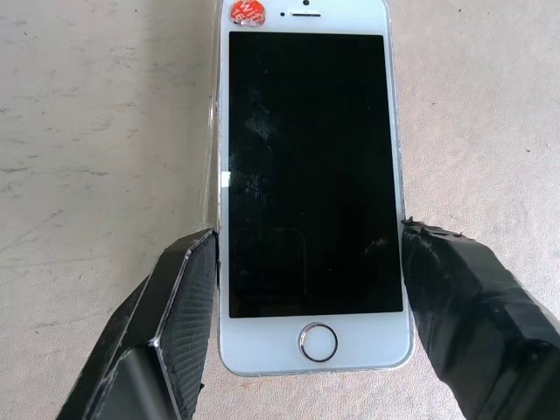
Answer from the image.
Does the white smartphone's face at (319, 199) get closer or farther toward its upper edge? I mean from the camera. farther
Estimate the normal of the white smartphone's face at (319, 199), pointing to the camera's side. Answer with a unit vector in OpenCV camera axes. (0.04, -0.17, -0.98)
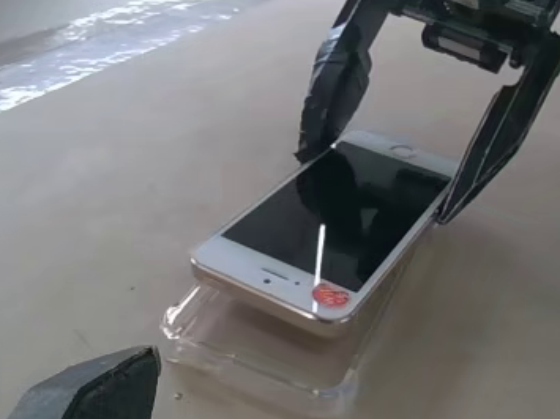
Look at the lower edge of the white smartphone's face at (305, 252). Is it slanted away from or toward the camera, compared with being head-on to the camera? toward
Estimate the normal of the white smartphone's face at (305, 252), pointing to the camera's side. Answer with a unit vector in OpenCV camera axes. (0.07, -0.84, -0.54)
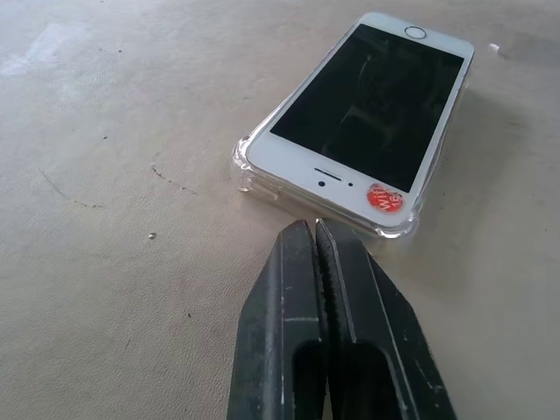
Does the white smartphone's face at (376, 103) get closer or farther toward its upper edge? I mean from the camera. farther
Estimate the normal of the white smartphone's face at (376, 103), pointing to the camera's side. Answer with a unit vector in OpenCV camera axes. (0.08, -0.54, -0.84)
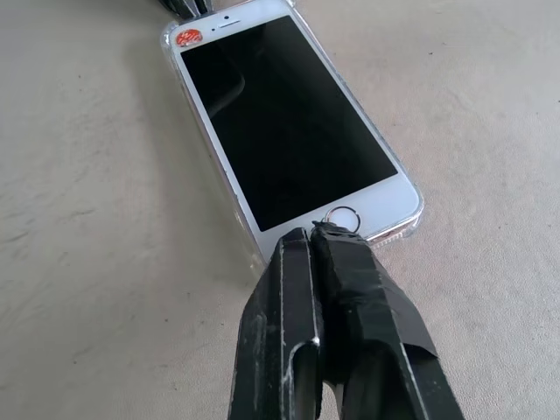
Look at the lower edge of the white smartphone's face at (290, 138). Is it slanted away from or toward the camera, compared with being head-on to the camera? toward
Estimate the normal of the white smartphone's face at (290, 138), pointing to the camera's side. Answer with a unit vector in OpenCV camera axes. (-0.03, -0.41, -0.91)
